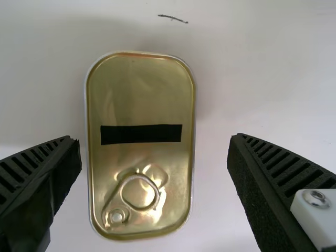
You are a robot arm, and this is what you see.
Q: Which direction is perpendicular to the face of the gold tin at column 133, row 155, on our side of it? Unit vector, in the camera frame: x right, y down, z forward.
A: (0.21, 0.04, -0.98)
